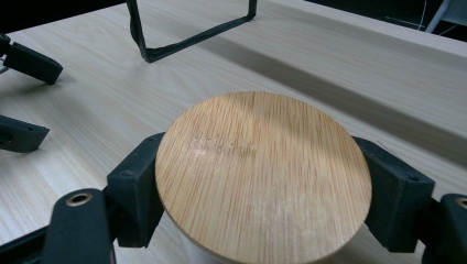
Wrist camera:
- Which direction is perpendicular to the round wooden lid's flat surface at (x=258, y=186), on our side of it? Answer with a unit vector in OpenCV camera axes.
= (0.05, -0.70, -0.71)
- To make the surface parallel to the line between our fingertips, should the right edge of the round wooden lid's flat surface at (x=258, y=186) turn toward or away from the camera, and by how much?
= Turn it 2 degrees toward the camera.
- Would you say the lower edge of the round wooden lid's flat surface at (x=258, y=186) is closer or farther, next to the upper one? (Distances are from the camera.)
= Closer.
